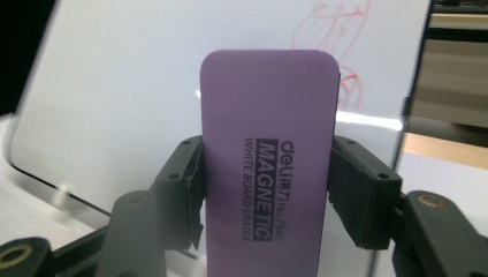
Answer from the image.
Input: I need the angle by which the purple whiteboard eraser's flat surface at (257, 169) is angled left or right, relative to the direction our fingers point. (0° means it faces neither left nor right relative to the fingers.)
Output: 5° left
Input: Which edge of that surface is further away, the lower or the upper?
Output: lower
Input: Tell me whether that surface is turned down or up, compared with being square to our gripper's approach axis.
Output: up
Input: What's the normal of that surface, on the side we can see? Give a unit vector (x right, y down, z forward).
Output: (-0.07, 0.15, -0.99)
